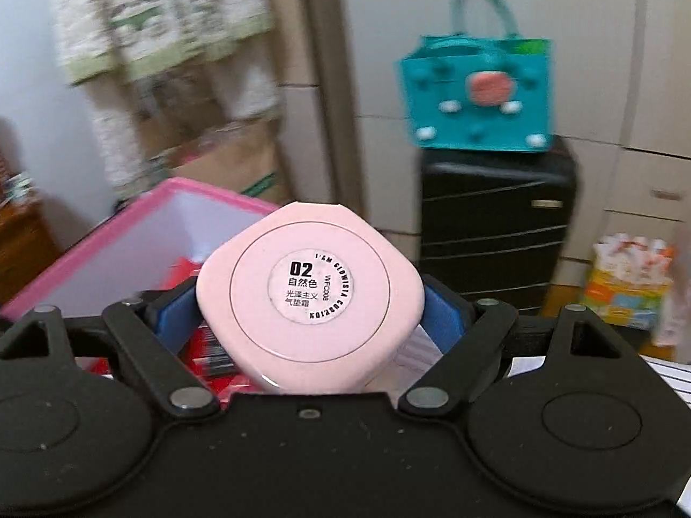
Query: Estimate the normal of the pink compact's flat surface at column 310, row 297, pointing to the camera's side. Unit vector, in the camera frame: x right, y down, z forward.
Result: x=0.05, y=-0.50, z=-0.86
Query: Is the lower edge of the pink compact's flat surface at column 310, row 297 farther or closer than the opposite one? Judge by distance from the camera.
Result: closer
